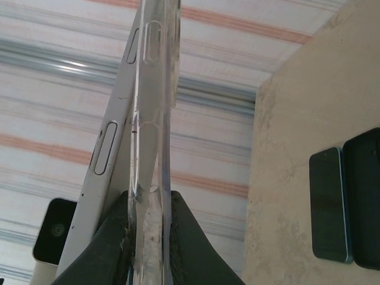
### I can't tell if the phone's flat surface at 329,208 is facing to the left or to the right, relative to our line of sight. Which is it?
Left

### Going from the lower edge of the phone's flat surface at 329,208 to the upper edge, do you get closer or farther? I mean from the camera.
Farther

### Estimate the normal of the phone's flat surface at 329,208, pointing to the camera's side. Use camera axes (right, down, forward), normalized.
[-0.97, -0.18, -0.15]

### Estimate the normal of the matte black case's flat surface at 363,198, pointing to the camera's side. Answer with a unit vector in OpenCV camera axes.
[-0.96, -0.19, -0.18]

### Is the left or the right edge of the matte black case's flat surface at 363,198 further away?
Left

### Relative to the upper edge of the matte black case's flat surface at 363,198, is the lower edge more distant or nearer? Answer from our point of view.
Nearer

